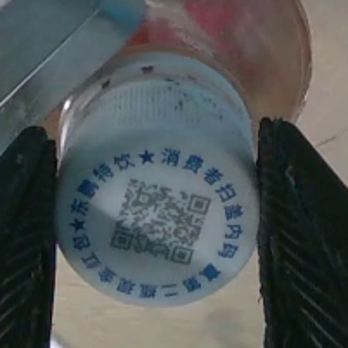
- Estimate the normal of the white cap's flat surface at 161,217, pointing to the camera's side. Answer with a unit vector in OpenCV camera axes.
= x=0.08, y=0.51, z=-0.85
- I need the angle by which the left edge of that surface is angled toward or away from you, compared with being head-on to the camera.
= 5 deg toward
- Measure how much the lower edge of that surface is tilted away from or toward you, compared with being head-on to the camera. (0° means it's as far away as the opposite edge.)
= 34 deg away
